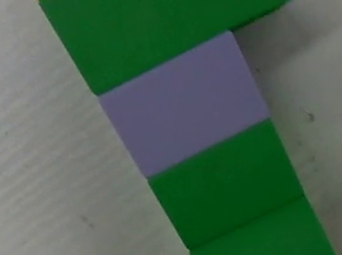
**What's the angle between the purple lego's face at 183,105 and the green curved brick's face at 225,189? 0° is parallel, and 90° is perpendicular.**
4 degrees

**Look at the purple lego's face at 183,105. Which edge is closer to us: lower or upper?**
Upper

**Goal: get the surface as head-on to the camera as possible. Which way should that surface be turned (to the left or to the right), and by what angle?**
Turn it right by 2 degrees

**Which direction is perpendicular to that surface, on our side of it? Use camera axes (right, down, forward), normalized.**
x=-0.06, y=0.19, z=-0.98

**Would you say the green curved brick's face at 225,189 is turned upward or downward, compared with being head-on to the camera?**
Down

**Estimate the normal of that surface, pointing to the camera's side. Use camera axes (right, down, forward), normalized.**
x=-0.09, y=0.12, z=-0.99

